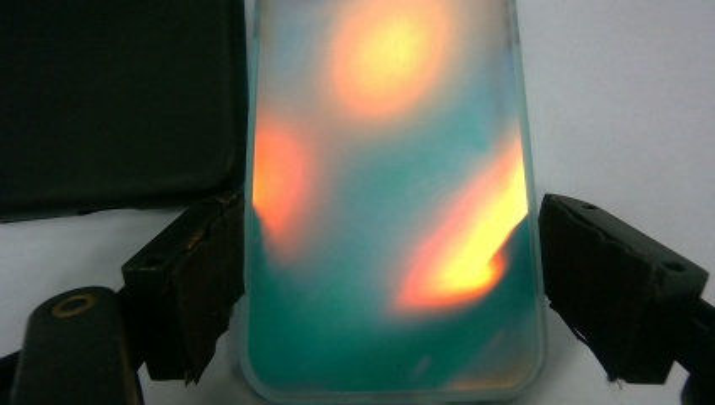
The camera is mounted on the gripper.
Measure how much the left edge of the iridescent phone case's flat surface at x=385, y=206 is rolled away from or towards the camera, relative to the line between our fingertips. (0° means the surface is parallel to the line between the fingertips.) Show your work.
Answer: Normal (right, down, forward): [-0.01, -0.20, -0.98]
Line between the fingertips: [1.00, 0.00, 0.00]
Result: 0°
